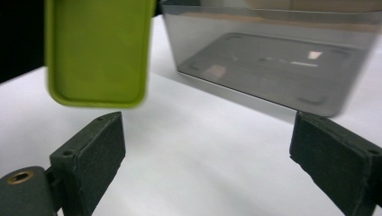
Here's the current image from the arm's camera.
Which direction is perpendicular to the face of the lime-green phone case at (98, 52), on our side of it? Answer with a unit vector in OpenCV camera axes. [0.21, 0.18, -0.96]
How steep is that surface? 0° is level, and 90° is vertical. 63°
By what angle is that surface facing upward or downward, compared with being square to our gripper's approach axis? 7° up
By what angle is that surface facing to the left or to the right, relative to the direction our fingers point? 12° right
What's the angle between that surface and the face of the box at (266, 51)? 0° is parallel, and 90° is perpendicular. 63°
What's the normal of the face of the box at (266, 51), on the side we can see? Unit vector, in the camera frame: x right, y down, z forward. [-0.64, 0.58, -0.50]
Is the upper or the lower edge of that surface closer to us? upper
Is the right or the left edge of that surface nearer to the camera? right
